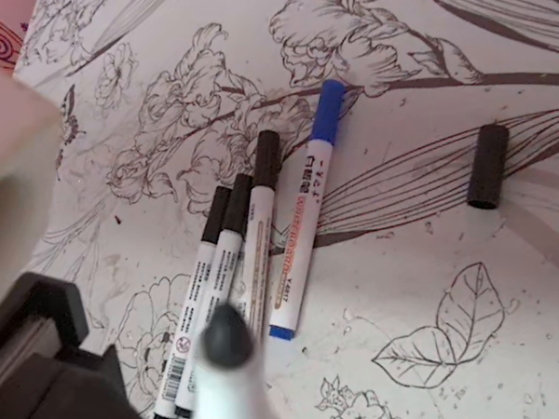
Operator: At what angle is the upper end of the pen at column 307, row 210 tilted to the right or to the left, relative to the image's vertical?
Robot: To the right by 12 degrees
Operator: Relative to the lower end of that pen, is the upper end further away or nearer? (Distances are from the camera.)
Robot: Further away
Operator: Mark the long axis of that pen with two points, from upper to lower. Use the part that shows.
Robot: column 335, row 80 and column 279, row 338
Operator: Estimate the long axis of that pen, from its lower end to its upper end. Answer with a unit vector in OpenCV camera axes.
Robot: (0.23, -0.95, 0.22)
